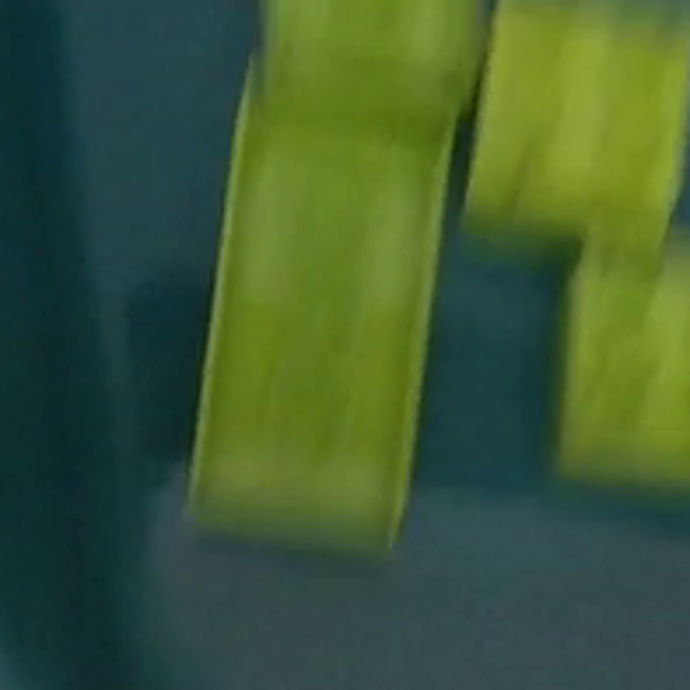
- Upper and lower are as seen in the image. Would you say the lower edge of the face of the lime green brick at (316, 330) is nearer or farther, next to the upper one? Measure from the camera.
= nearer
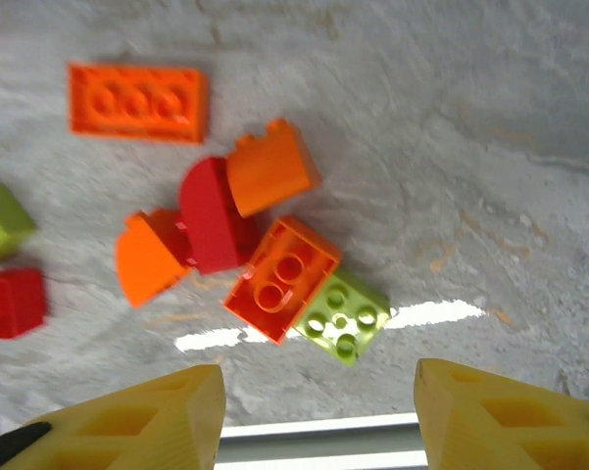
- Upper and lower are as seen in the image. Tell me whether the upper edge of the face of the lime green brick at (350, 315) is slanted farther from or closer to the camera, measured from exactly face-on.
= closer to the camera
